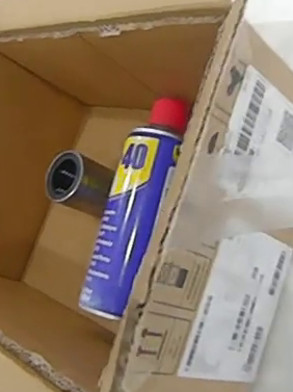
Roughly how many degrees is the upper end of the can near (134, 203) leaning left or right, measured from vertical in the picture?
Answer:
19° right.
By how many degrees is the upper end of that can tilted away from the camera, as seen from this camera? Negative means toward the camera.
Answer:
8
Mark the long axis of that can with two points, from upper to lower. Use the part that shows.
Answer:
(170, 98) and (96, 315)
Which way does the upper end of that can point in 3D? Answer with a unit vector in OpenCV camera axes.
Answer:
(0.32, -0.94, 0.16)
